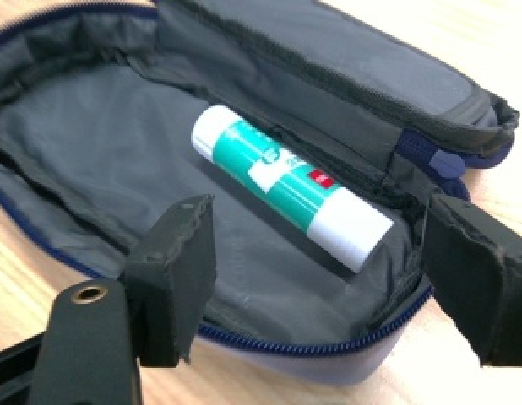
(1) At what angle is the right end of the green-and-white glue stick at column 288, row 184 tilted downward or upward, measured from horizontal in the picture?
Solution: 36° down
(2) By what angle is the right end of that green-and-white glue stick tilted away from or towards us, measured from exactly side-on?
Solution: 23° towards
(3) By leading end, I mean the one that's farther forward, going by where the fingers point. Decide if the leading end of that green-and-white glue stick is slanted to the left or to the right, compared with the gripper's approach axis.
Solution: left
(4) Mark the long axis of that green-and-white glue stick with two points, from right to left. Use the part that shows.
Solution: column 376, row 248 and column 198, row 118
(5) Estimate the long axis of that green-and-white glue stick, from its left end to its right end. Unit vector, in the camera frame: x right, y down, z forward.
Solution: x=0.73, y=0.57, z=-0.38
